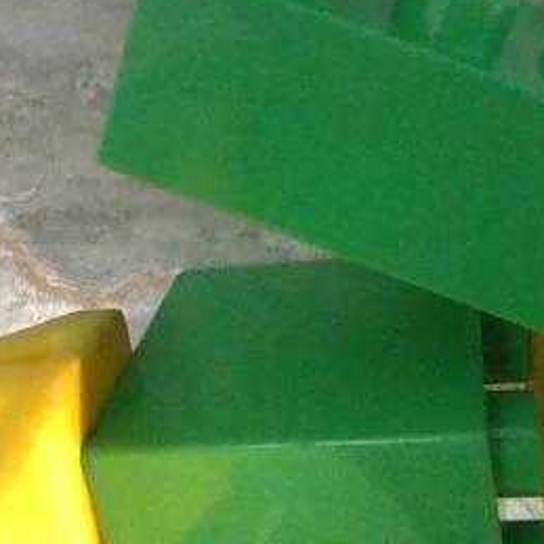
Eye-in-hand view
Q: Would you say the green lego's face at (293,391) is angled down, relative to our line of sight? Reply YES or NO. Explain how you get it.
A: Normal (right, down, forward): x=-0.15, y=-0.87, z=-0.47
Result: NO
